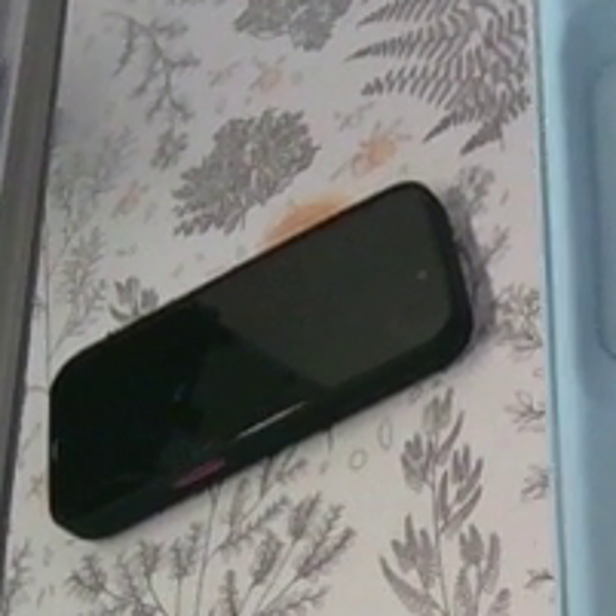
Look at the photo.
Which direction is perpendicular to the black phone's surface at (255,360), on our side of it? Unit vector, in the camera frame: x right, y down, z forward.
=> [-0.54, -0.53, -0.65]
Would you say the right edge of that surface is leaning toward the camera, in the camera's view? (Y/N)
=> Y
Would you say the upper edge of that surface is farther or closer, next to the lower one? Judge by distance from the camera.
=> farther
